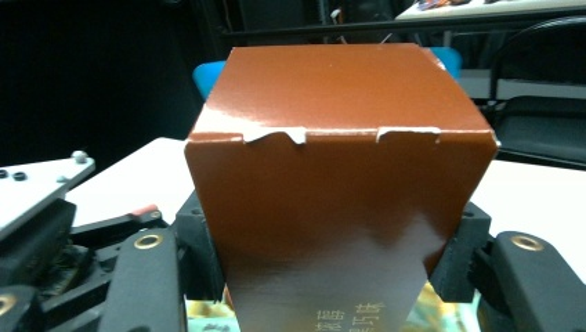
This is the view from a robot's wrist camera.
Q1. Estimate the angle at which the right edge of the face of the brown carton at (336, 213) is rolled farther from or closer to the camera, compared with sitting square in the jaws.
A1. 1° closer

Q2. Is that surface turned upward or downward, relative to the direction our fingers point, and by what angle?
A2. 20° down

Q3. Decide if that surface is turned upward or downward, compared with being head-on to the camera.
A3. down

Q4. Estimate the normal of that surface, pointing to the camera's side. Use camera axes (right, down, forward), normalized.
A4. x=-0.01, y=0.61, z=-0.79

